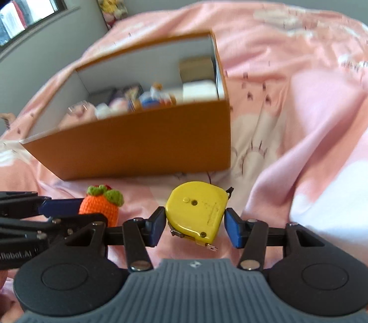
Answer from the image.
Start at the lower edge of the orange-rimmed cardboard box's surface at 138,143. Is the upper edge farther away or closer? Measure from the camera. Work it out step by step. Normal (right, down, forward): [-0.05, 0.81, -0.58]
Result: closer
